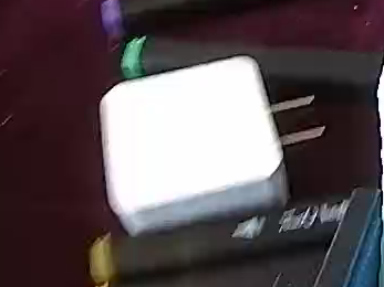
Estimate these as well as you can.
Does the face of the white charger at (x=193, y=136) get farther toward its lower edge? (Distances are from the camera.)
No
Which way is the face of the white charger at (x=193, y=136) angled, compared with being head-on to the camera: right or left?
Left
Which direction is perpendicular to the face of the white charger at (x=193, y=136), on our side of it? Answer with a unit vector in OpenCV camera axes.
[-0.18, -0.52, -0.84]
